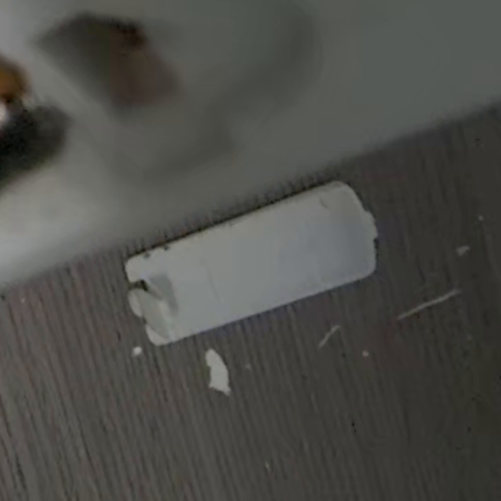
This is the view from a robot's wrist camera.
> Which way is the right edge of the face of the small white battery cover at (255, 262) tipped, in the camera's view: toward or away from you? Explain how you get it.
Normal (right, down, forward): x=0.44, y=0.45, z=-0.78
Result: away from me
